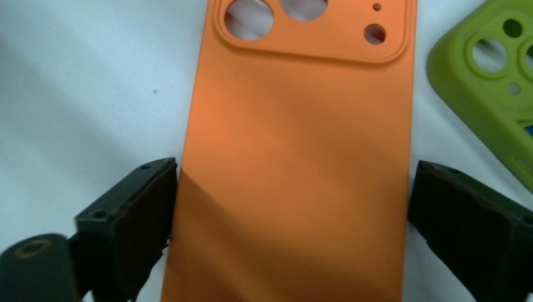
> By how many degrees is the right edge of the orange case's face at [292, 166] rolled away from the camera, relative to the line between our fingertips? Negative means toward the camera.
-1
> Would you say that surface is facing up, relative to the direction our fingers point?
yes
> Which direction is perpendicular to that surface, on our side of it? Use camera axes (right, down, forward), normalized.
(-0.02, -0.11, -0.99)
